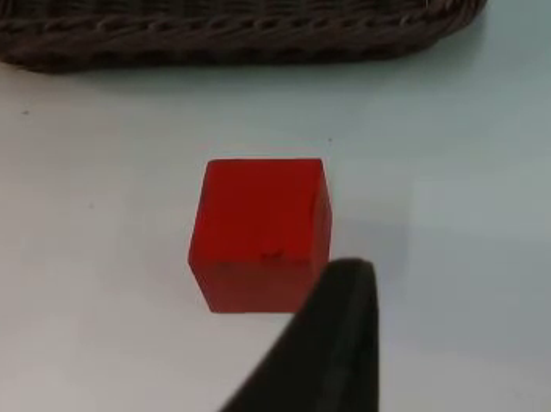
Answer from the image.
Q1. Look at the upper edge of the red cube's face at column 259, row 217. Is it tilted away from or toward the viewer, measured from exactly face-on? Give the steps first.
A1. Normal (right, down, forward): [-0.16, -0.51, -0.85]
Result: Away from the viewer

